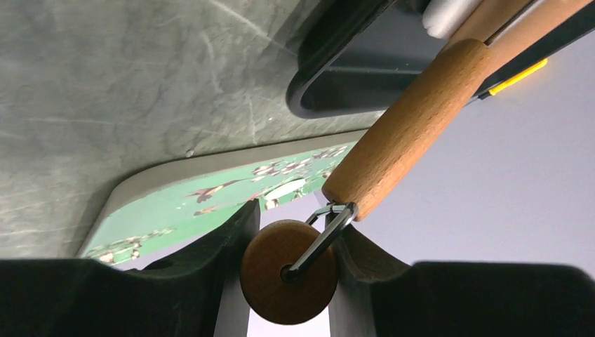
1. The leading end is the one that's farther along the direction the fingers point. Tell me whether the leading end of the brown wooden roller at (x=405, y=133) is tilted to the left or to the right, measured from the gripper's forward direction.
right
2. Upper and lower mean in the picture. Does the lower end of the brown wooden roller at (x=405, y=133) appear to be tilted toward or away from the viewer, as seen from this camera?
toward
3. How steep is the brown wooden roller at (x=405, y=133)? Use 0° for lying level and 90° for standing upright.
23°
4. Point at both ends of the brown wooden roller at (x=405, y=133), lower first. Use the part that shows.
(x=339, y=209) and (x=483, y=43)
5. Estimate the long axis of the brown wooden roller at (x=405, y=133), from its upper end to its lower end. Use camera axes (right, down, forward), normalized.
x=-0.67, y=0.73, z=-0.12
